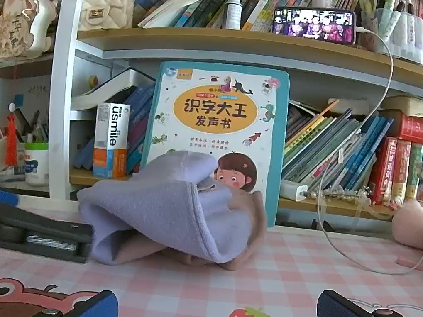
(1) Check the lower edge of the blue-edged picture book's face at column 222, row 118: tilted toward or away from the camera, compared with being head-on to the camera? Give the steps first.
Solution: Normal (right, down, forward): x=-0.10, y=-0.21, z=-0.97
Result: toward the camera
